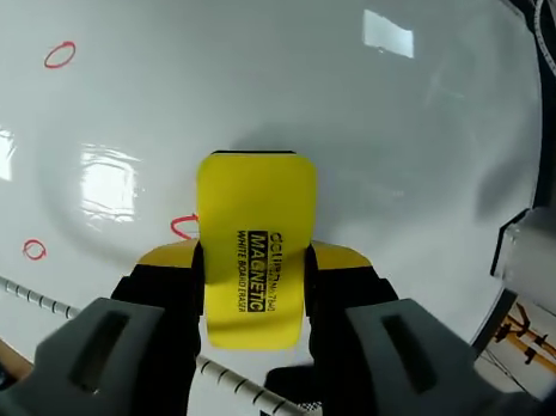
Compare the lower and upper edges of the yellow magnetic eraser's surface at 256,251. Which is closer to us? The upper edge
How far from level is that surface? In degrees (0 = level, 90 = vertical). 5°
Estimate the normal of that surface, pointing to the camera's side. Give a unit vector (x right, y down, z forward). x=0.09, y=0.23, z=-0.97
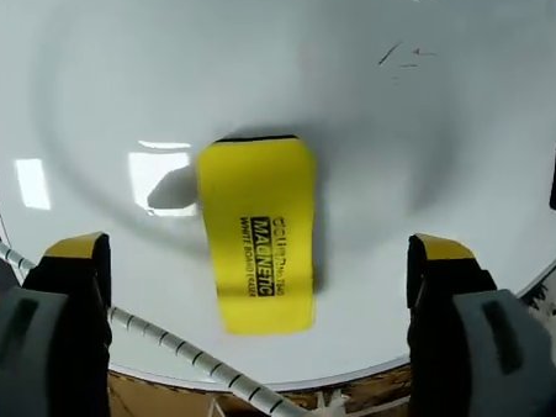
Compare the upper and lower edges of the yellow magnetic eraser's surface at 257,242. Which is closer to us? The upper edge
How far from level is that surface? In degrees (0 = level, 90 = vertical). 2°
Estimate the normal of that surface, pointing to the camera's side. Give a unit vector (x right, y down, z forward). x=0.01, y=0.36, z=-0.93
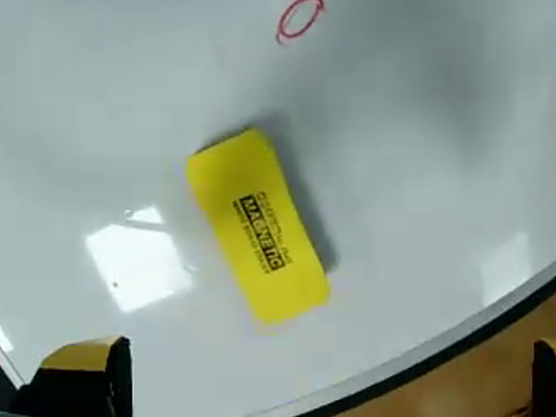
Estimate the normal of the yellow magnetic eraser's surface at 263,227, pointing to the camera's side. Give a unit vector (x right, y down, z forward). x=0.06, y=0.20, z=-0.98
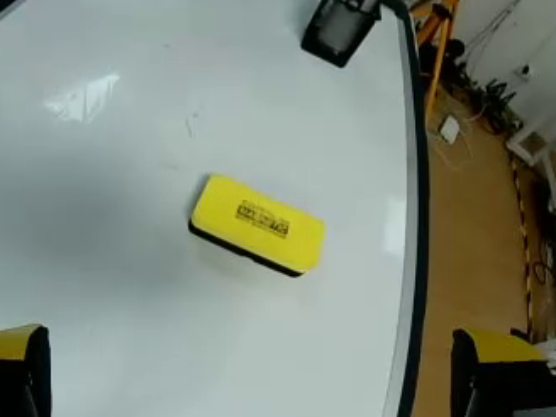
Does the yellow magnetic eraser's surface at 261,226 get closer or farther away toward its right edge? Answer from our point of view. Farther away
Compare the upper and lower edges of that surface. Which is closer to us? The lower edge
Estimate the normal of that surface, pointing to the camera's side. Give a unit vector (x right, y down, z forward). x=0.29, y=-0.37, z=-0.88
